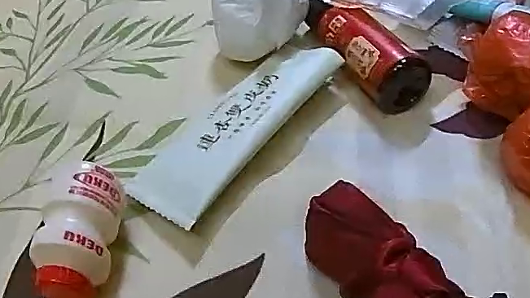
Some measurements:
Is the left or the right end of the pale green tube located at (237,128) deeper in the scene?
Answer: the right end
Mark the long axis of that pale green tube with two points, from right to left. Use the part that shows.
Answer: (331,44) and (149,217)
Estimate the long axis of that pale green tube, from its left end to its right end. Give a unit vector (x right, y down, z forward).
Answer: [0.64, -0.64, 0.42]
